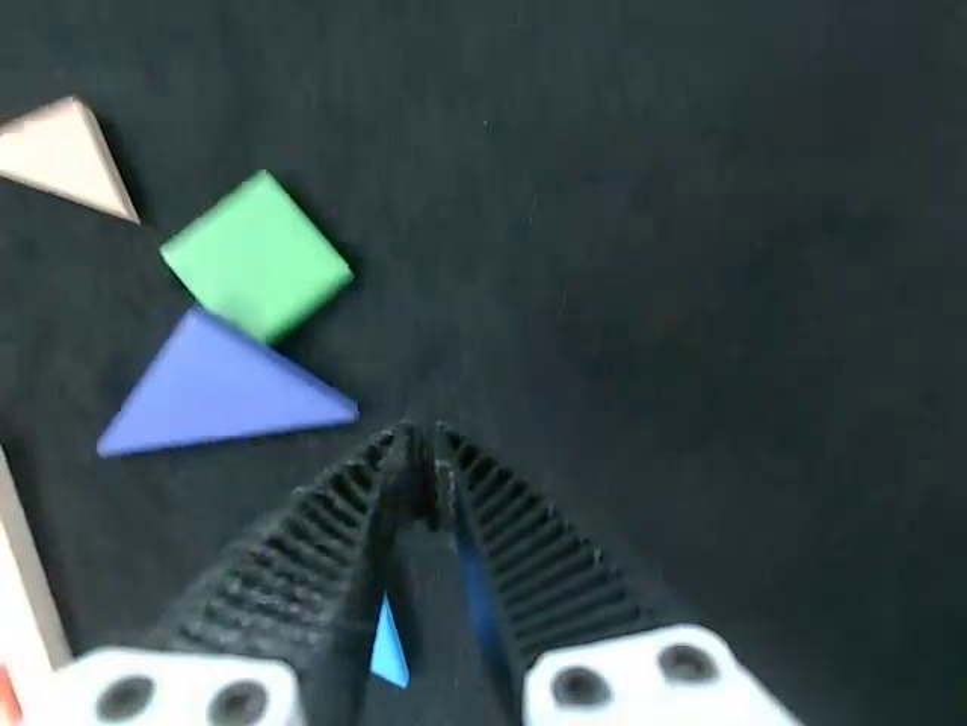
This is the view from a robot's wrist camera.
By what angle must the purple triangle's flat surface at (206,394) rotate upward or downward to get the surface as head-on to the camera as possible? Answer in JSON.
{"turn": "up", "degrees": 2}

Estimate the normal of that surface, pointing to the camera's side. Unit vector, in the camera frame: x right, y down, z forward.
(0.01, 0.00, -1.00)

